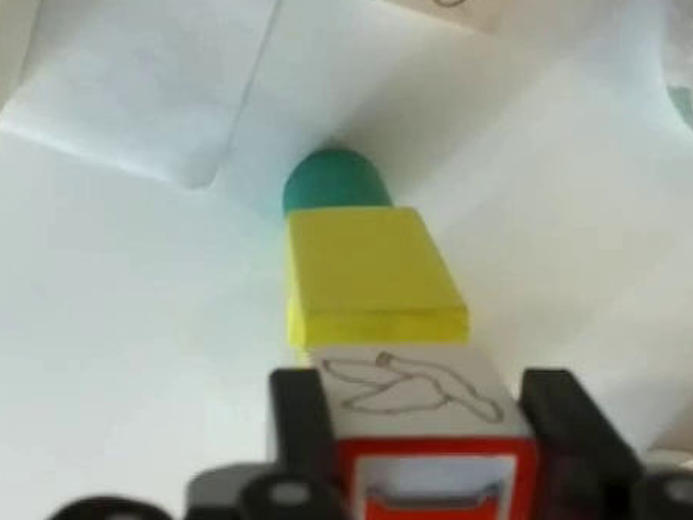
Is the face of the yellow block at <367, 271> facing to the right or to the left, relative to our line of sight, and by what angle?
To the right by 1 degree
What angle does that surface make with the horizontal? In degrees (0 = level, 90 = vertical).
88 degrees
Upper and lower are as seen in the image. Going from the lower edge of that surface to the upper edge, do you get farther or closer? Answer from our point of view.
Farther
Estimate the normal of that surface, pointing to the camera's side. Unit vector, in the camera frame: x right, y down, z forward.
(0.00, -0.92, -0.39)
